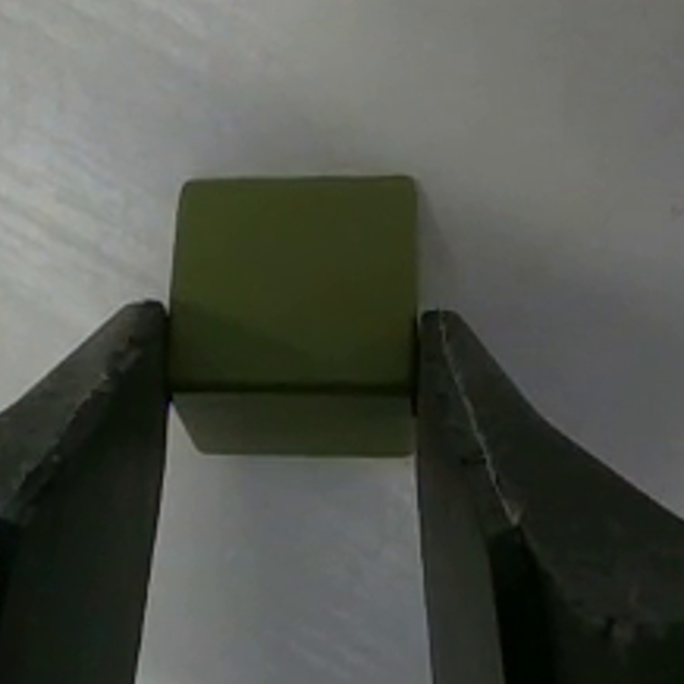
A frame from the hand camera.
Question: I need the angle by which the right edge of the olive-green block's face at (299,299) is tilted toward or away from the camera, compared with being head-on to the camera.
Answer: 3 degrees toward the camera

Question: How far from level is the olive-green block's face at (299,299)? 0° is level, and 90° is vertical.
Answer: 34 degrees

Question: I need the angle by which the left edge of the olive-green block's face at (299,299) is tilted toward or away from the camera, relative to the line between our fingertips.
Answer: 1 degree away from the camera

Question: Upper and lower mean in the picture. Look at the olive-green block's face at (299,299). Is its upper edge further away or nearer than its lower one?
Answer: further away

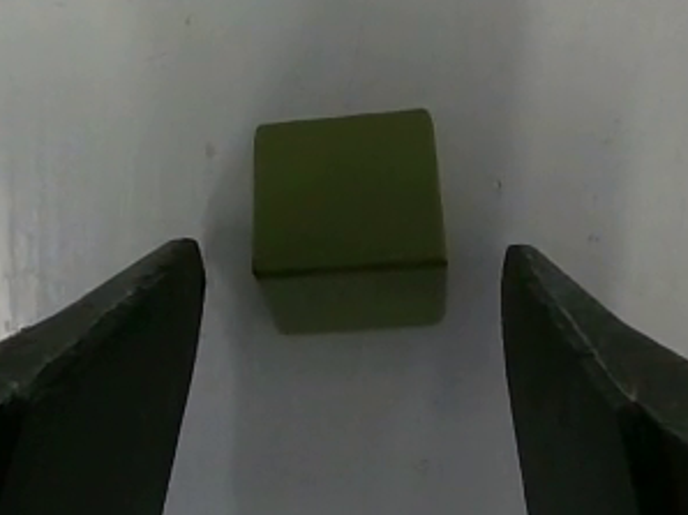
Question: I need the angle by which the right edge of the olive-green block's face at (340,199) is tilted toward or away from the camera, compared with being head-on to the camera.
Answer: 6 degrees toward the camera

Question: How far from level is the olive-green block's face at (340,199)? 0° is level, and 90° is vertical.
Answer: 44 degrees

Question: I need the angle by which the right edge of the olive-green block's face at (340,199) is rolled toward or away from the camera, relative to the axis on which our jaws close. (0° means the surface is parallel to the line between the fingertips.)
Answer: 3 degrees toward the camera

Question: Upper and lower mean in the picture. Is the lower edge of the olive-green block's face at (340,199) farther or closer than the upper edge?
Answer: closer

